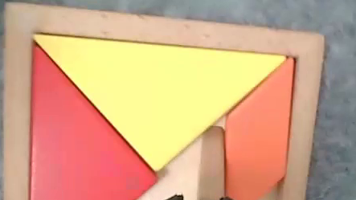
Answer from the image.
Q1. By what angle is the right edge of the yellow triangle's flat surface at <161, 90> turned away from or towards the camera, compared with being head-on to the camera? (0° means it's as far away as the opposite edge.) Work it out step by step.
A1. Normal (right, down, forward): (-0.01, -0.03, -1.00)
Result: Towards the camera by 3°

